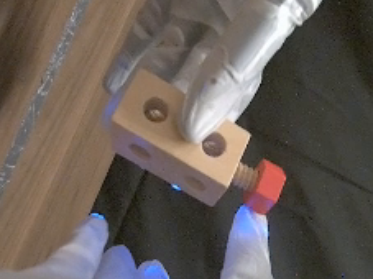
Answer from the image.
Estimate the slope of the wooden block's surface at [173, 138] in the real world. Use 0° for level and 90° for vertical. 82 deg.
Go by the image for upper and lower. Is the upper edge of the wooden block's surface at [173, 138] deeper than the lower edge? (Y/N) Y
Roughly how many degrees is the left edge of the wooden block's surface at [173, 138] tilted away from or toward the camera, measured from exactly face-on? 9 deg toward the camera.
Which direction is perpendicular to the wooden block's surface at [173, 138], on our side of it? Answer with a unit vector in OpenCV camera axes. x=0.18, y=-0.38, z=-0.91
